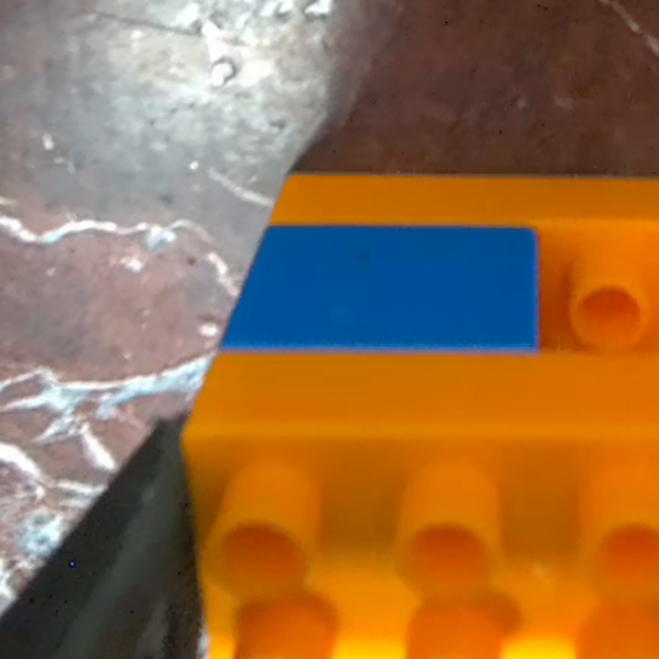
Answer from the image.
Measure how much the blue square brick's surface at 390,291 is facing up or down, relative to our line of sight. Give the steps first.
Normal (right, down, forward): (-0.07, -0.77, -0.63)
Result: up by 52 degrees

